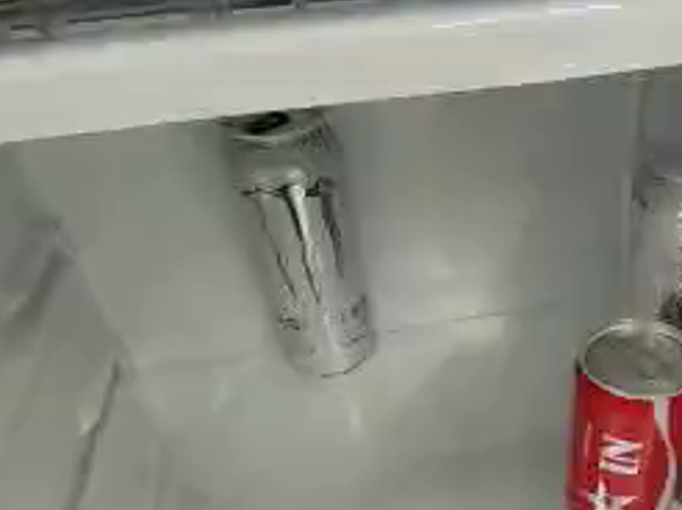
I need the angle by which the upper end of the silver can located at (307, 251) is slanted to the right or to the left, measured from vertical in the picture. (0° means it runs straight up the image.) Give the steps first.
Ends: upper (273, 112); lower (337, 374)
Result: left by 14 degrees

